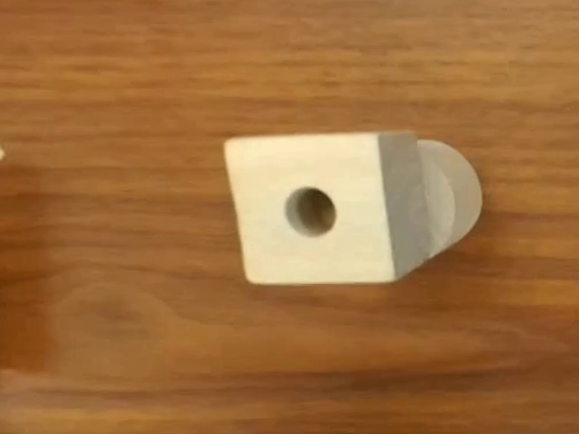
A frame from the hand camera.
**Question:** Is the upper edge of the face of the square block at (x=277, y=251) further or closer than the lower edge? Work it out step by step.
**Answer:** Normal (right, down, forward): [-0.35, 0.22, -0.91]
Result: Closer

